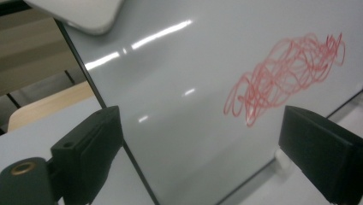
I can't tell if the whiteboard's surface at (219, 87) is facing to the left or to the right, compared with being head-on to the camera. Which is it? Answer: right
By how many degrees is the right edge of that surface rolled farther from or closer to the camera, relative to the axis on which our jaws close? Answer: 20° farther
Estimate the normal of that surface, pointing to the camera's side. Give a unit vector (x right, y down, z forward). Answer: [0.34, -0.02, -0.94]
